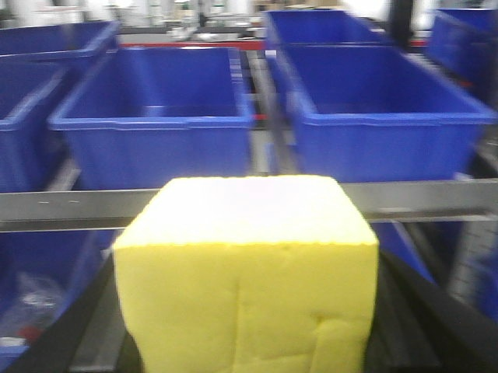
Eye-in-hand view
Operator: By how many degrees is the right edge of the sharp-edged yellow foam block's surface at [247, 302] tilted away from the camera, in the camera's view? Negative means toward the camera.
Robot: 4
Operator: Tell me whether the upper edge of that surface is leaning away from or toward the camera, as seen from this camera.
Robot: Toward the camera.
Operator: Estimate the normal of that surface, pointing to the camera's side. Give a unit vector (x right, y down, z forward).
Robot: [0.05, 0.38, -0.92]
